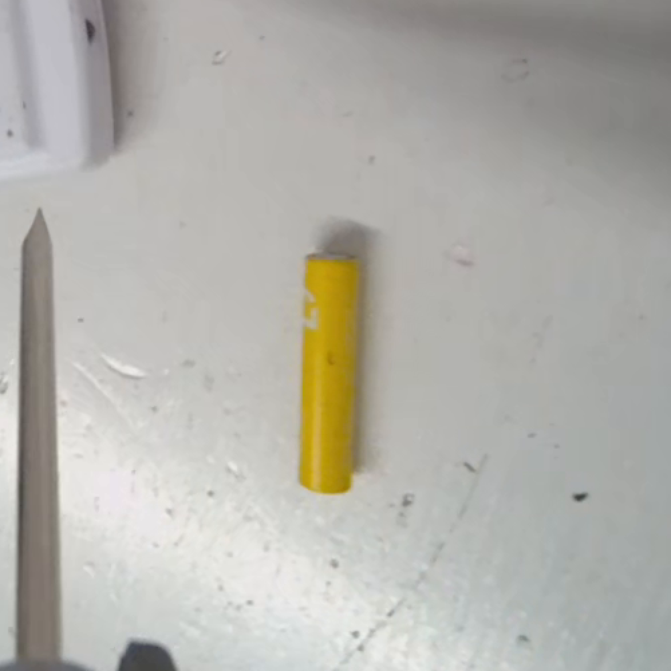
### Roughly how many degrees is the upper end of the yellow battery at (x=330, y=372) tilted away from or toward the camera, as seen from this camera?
15° toward

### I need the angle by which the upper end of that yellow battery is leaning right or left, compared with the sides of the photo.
2° right

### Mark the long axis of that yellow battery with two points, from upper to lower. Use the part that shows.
(x=335, y=256) and (x=325, y=493)

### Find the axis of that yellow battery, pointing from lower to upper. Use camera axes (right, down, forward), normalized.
x=0.07, y=-0.97, z=-0.22

